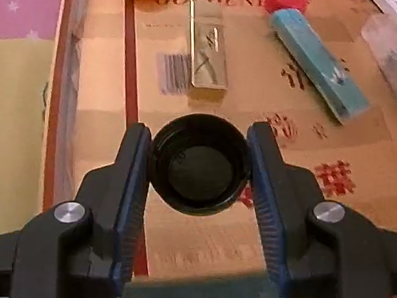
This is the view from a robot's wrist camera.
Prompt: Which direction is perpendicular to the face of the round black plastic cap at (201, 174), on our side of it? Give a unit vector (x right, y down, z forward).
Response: (0.00, -0.11, -0.99)

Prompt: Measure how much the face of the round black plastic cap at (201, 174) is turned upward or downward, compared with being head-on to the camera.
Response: 3 degrees up

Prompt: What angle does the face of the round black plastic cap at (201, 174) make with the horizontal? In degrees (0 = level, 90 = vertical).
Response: 23 degrees

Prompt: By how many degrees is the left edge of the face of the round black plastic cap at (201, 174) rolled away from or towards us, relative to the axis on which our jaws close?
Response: 1 degree away

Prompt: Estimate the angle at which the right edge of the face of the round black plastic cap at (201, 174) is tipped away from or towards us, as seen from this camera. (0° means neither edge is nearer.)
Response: 0 degrees

